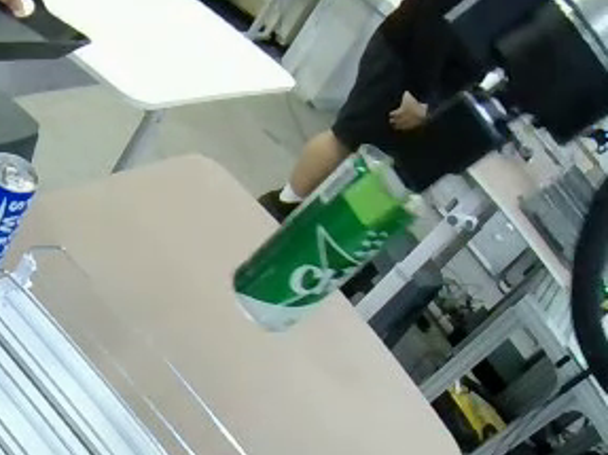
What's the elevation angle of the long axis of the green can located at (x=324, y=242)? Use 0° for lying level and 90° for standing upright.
81°.
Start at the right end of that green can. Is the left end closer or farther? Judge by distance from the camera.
Farther.
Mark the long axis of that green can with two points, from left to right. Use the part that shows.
(x=244, y=309) and (x=403, y=176)
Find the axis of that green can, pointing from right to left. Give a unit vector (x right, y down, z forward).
(-0.62, 0.54, 0.57)
